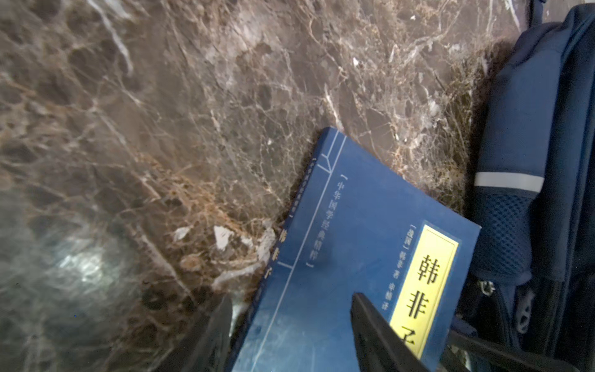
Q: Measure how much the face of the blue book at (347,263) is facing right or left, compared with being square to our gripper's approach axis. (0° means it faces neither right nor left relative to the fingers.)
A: right by 21 deg
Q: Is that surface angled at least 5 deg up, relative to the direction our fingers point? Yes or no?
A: yes
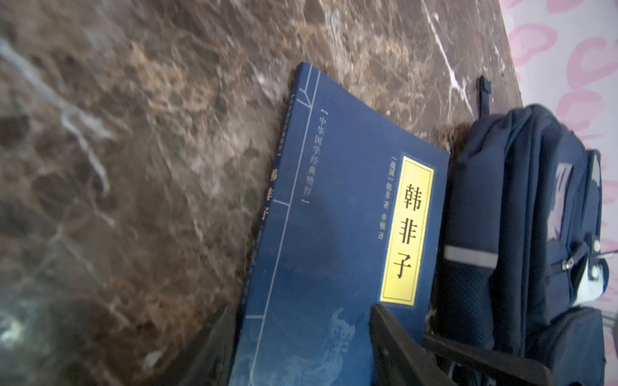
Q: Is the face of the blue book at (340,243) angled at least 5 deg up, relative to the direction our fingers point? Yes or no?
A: yes
